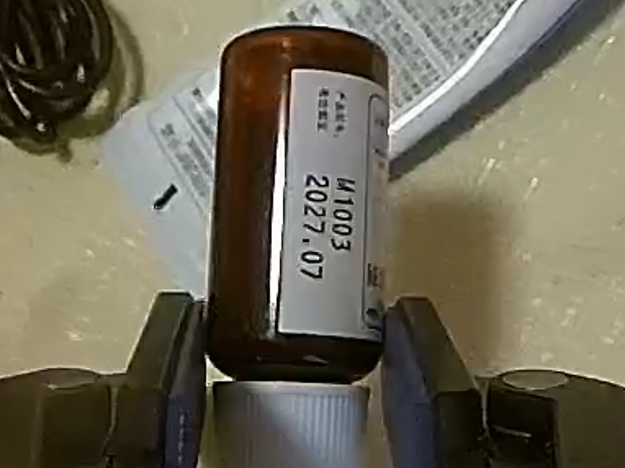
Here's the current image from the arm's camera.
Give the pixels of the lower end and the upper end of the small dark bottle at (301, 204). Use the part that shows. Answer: (291, 381) and (311, 27)
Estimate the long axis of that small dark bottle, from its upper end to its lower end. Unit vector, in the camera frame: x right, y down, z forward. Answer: (-0.05, 0.97, -0.22)
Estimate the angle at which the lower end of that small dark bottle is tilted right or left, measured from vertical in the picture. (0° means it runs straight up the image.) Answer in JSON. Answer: {"direction": "left", "degrees": 3}
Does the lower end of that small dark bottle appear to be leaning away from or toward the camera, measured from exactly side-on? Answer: Toward
